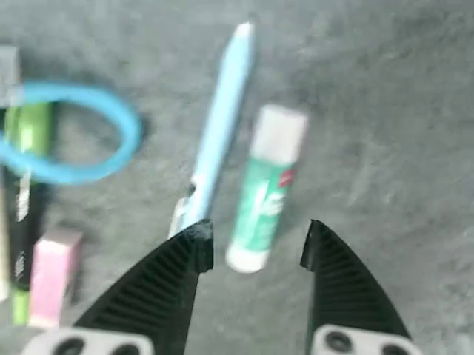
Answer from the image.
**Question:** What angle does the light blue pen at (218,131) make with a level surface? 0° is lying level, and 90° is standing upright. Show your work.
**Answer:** Ends: lower (191,232); upper (248,21)
Axis, upper to lower (right, down, forward): [-0.28, 0.91, 0.31]
Up: [-0.04, 0.36, -0.93]
Result: 3 degrees

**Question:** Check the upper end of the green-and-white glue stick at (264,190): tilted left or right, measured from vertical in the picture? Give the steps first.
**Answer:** Ends: upper (285,108); lower (243,273)
Result: Right

